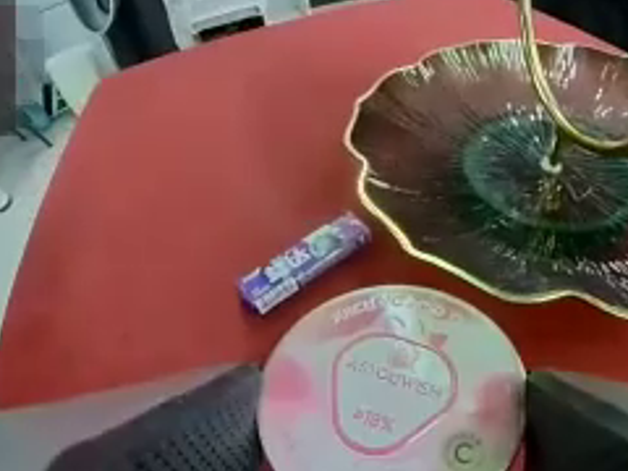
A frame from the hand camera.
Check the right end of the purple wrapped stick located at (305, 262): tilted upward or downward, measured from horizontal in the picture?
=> Up
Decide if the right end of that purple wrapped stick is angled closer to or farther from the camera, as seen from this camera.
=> Farther
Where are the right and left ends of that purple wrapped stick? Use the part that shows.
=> (364, 221) and (243, 303)
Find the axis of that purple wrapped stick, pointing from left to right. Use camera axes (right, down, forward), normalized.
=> (0.82, -0.54, 0.22)
